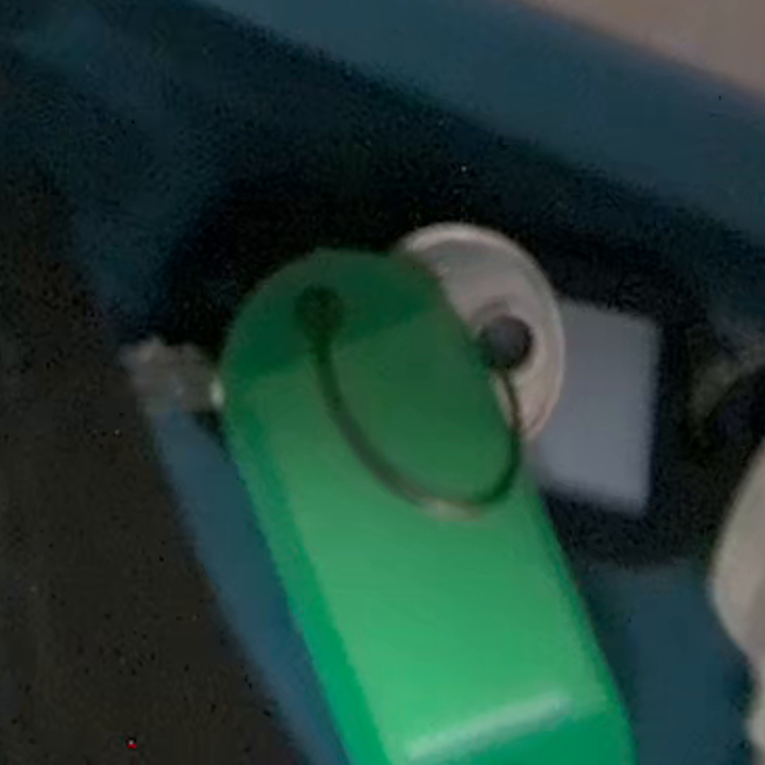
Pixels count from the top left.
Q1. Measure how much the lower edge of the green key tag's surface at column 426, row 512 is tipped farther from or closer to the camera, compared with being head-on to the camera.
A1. farther by 19 degrees

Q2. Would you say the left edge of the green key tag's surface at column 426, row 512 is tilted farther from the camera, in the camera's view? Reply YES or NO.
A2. NO

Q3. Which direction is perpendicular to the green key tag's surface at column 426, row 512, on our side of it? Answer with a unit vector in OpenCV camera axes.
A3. x=0.25, y=0.26, z=-0.93

